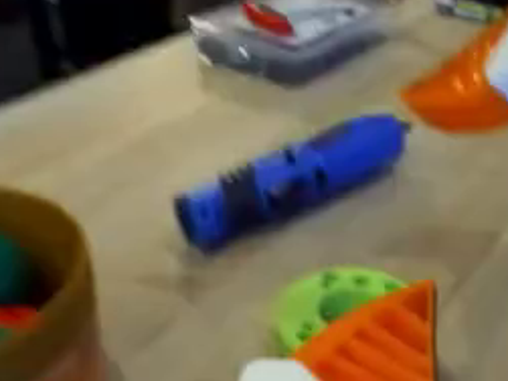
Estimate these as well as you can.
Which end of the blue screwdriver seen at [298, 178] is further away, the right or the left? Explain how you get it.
Ends: right [409, 127]; left [183, 230]
Axis, left to right (right, down, forward): x=0.80, y=-0.37, z=0.47
Result: right
